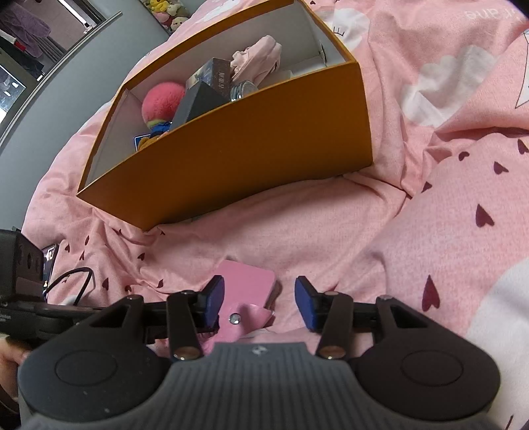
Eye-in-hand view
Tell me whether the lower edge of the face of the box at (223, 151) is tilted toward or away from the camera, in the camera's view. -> away
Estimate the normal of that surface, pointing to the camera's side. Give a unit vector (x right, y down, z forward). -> x=0.06, y=0.88, z=-0.47
